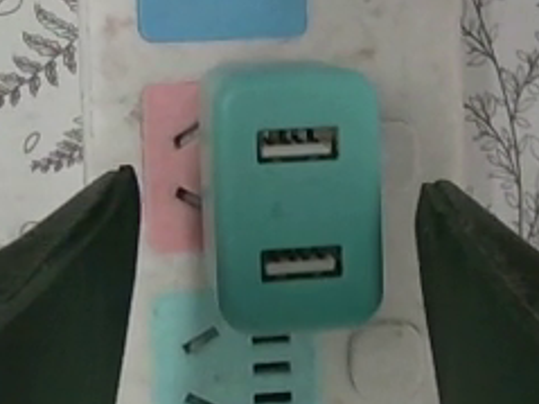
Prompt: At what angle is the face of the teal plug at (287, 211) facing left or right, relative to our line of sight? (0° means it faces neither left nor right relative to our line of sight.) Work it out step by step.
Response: Normal (right, down, forward): x=0.11, y=0.16, z=-0.98
Result: Right by 7°

